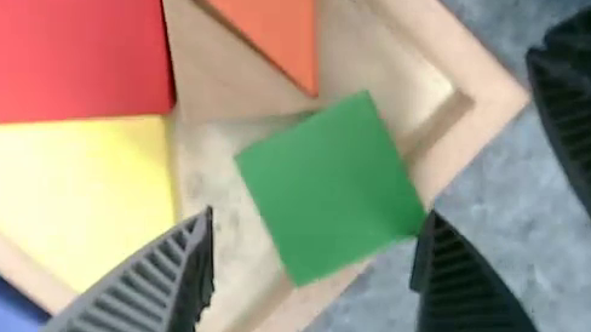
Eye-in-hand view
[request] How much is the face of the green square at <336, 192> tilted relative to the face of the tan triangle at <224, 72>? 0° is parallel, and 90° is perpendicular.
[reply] 10 degrees
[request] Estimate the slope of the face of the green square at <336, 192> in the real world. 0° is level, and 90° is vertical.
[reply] 8 degrees
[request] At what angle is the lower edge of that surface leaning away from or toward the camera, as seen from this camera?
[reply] Away by 16 degrees
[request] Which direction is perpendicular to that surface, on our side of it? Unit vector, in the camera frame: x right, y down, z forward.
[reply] (-0.05, 0.24, -0.97)
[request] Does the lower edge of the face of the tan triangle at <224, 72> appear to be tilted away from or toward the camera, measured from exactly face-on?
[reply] Away
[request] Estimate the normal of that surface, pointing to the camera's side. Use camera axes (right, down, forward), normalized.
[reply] (0.05, 0.38, -0.92)
